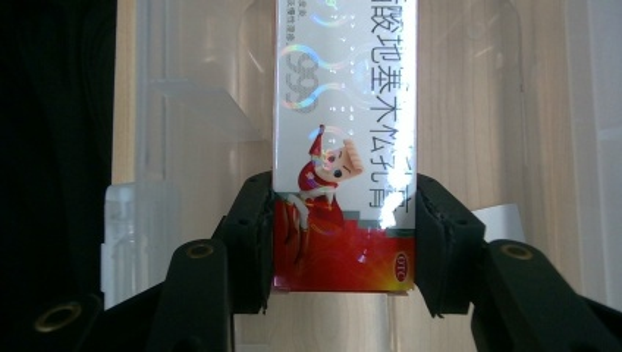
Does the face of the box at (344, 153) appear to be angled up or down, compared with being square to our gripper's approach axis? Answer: Up.
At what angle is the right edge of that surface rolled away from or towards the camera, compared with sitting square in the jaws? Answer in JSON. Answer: {"direction": "towards", "degrees": 2}
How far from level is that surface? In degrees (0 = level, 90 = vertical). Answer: 3 degrees.
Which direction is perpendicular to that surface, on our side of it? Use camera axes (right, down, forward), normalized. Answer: [-0.03, -0.01, -1.00]
